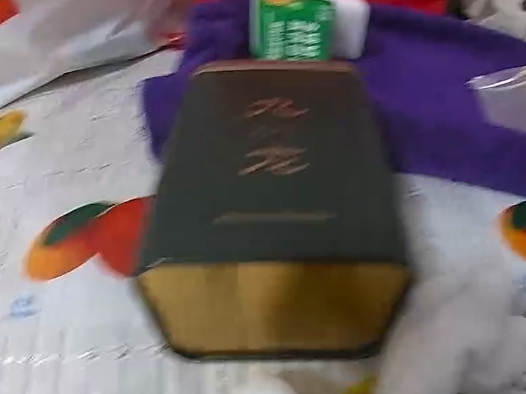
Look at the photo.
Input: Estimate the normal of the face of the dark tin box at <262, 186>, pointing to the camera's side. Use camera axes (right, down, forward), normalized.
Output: (-0.03, -0.71, -0.70)
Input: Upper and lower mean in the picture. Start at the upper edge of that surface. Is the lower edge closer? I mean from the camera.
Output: Yep
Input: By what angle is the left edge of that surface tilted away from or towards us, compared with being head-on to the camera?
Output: 3 degrees away
